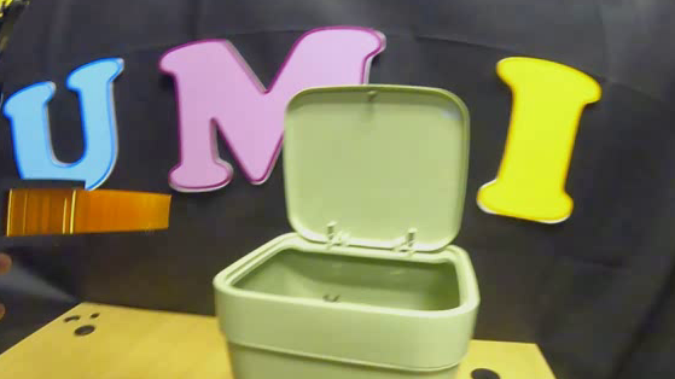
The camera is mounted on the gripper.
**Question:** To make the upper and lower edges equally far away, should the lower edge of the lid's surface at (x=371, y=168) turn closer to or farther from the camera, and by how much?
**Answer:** turn it 6° closer to the camera

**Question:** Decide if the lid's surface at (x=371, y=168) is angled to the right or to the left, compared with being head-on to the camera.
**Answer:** left

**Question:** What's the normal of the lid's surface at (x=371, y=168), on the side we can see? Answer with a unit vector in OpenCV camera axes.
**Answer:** (-0.28, 0.17, -0.95)

